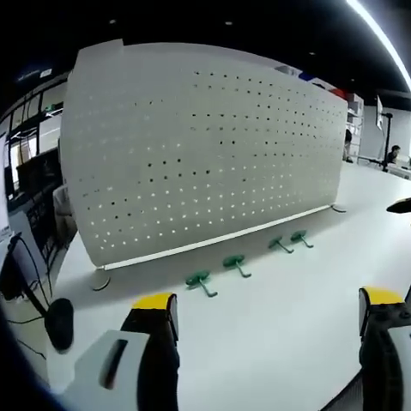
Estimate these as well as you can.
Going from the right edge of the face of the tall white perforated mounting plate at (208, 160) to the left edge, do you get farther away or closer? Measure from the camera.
closer
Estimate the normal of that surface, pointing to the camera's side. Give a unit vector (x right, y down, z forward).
[0.32, 0.34, -0.88]
